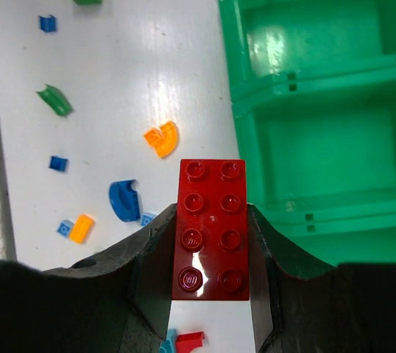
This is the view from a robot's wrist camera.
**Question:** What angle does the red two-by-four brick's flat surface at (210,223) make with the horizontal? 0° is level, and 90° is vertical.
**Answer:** 29 degrees.

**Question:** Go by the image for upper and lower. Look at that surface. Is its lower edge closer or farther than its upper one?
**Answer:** Closer.

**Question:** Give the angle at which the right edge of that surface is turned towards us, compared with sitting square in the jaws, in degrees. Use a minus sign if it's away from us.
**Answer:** 1

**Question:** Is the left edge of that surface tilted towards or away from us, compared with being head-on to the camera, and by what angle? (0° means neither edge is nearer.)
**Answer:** 4 degrees away.

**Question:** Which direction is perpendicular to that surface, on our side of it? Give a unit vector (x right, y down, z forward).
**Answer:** [-0.11, -0.45, -0.89]

